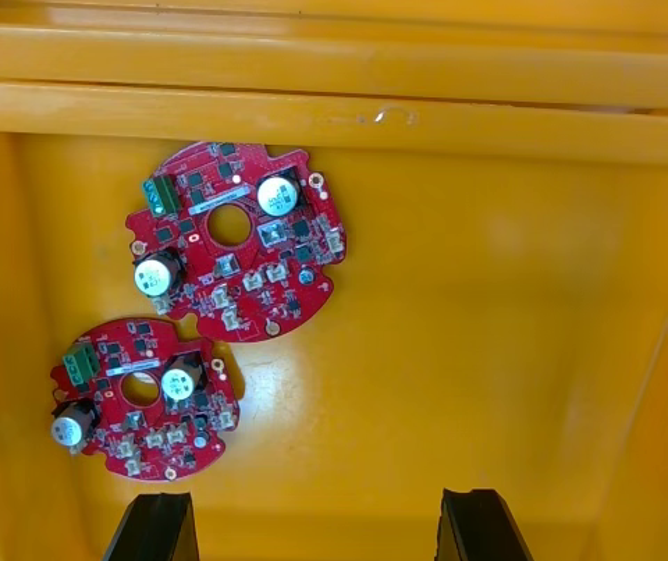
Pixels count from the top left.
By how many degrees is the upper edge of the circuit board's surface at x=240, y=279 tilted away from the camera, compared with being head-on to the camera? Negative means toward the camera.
-18

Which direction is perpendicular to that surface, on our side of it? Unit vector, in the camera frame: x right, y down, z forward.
[-0.06, 0.30, -0.95]

